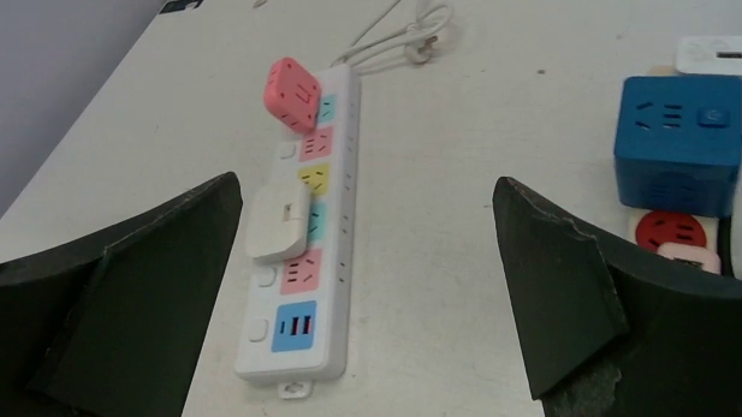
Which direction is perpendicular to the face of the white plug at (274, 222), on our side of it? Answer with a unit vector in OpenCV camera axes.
x=-0.50, y=-0.39, z=-0.78

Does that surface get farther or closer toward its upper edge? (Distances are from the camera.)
Farther.

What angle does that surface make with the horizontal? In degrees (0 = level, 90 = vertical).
7°.

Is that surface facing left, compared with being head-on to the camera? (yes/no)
Yes.

